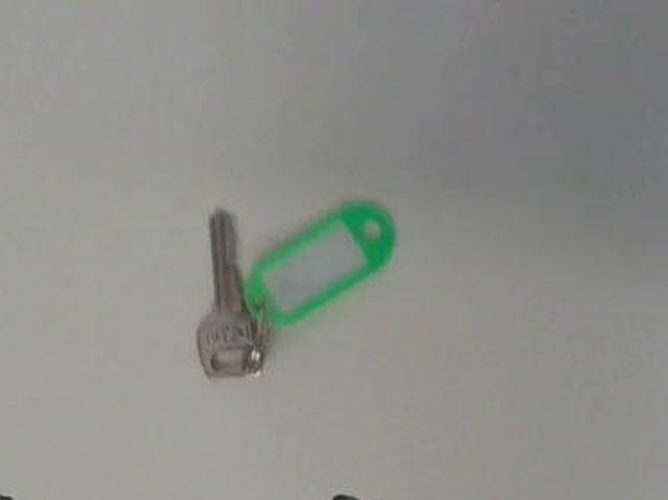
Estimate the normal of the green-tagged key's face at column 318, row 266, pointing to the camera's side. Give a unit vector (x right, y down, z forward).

x=-0.15, y=-0.05, z=-0.99

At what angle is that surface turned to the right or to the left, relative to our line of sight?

left by 10 deg

